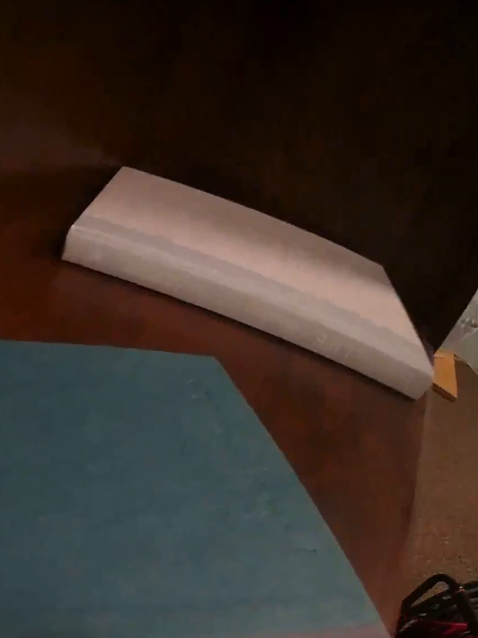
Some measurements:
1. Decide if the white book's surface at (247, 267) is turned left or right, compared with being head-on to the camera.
Right
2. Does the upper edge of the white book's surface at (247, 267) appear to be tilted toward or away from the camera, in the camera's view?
Away
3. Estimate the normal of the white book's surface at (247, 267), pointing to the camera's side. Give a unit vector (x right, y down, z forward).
(0.41, -0.83, -0.38)
